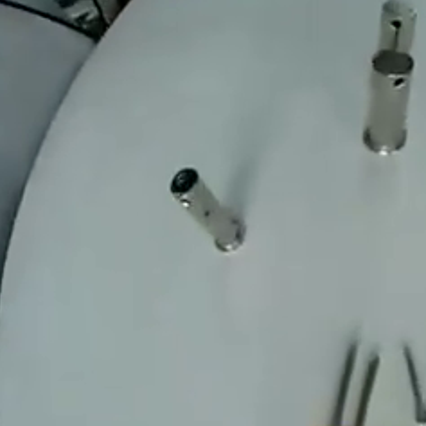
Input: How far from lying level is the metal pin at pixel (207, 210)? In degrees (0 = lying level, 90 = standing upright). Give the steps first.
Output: Ends: upper (175, 174); lower (239, 245)
Axis, lower to upper (right, down, forward): x=-0.39, y=-0.41, z=-0.82
Up: x=-0.37, y=-0.42, z=-0.83
Result: 89 degrees
